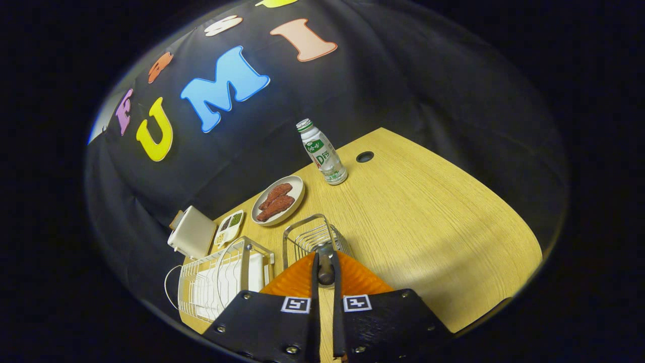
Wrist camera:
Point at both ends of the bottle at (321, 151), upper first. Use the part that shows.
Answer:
(301, 120) and (340, 183)
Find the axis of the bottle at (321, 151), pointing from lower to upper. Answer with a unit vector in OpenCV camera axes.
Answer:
[-0.47, -0.79, -0.39]
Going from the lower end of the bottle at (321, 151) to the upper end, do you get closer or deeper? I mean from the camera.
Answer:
closer
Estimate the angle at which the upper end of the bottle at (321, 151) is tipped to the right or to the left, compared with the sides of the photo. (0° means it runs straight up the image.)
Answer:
left by 32°
